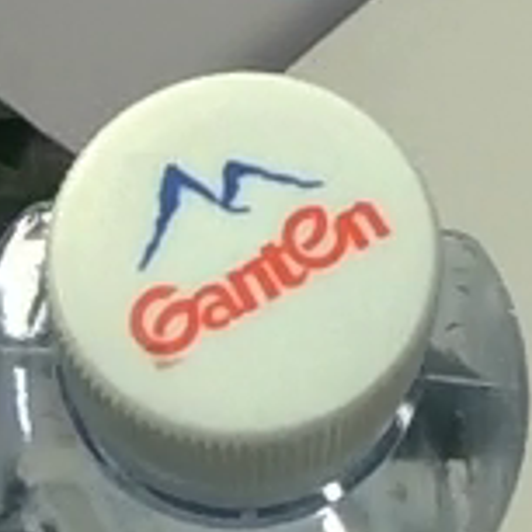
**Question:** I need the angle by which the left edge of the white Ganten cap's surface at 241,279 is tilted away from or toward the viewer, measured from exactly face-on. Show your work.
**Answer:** Normal (right, down, forward): [0.00, -0.29, -0.96]
Result: 1° away

